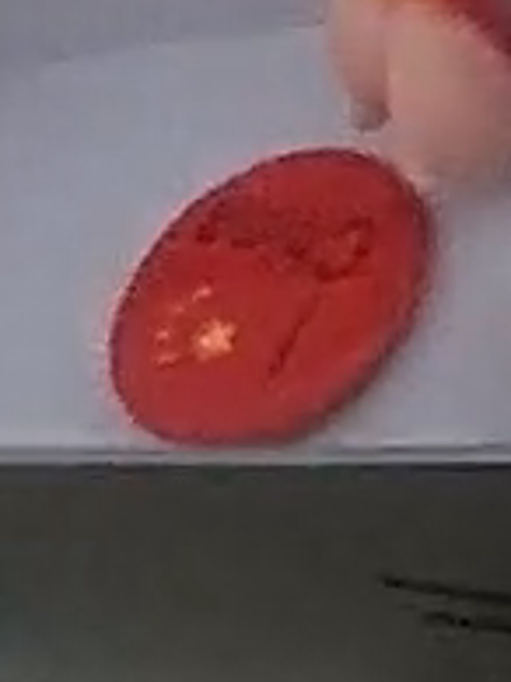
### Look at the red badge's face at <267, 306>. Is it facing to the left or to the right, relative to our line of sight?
left

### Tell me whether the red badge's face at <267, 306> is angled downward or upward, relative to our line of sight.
up

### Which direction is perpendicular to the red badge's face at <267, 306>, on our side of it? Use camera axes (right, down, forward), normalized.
[-0.51, -0.53, -0.68]

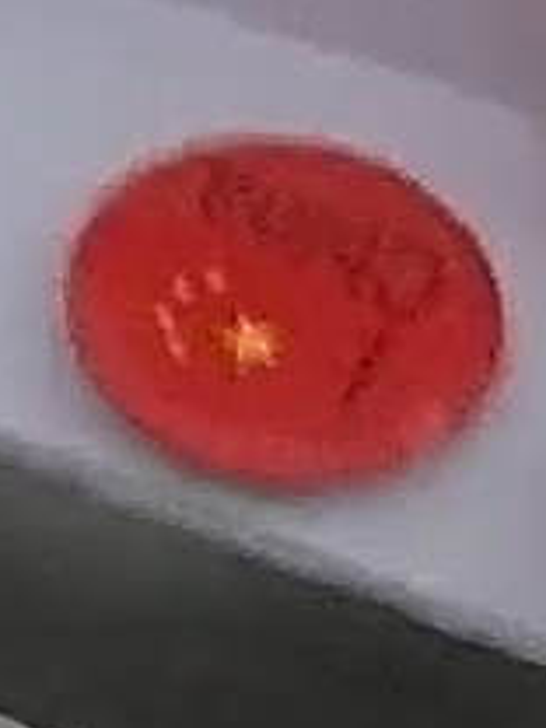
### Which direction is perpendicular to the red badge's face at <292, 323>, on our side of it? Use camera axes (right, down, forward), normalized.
[0.11, -0.59, -0.80]

